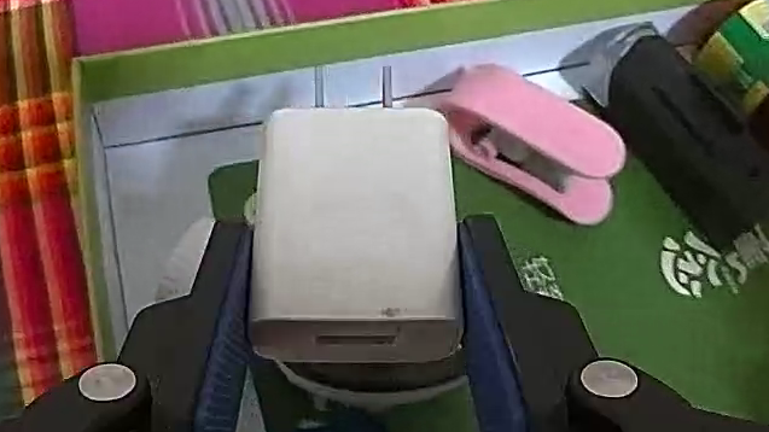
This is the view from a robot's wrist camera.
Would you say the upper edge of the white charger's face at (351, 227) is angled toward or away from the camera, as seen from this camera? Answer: away from the camera
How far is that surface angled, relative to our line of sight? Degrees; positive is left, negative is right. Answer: -2
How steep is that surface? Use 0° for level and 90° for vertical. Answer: 5°
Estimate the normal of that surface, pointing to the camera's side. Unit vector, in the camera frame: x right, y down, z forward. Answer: [0.06, -0.46, -0.88]
